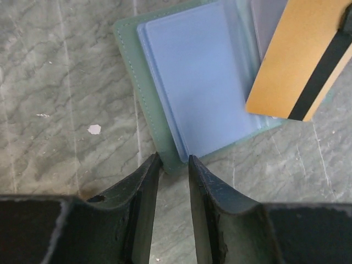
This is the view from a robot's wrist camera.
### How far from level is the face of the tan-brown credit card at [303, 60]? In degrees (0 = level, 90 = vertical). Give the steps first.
Normal (right, down, forward): (-0.06, 0.57, -0.82)
Up: (0.30, 0.19, -0.94)
Result: 31°.

